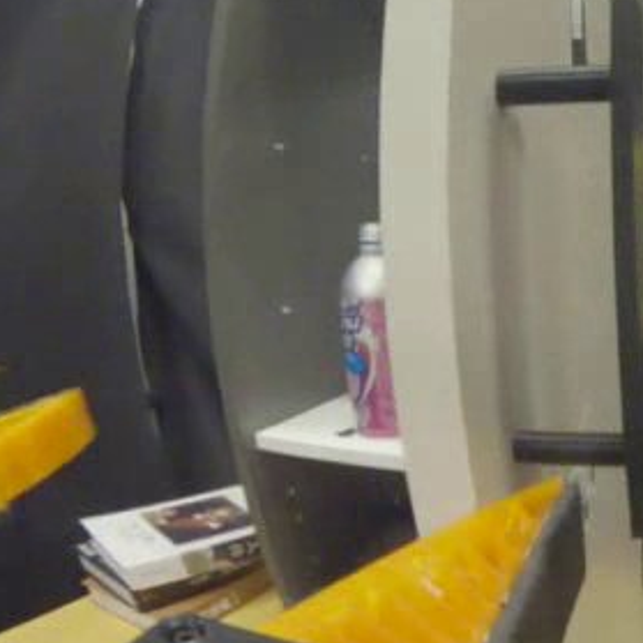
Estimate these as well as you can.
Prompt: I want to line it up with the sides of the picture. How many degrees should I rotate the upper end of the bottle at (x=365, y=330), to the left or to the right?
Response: Turn it 3 degrees right

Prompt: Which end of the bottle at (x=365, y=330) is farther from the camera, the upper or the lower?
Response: Lower

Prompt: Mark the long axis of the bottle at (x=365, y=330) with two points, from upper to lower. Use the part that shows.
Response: (x=363, y=222) and (x=374, y=437)

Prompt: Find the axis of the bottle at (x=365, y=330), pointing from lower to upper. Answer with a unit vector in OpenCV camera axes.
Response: (-0.03, -0.98, -0.21)

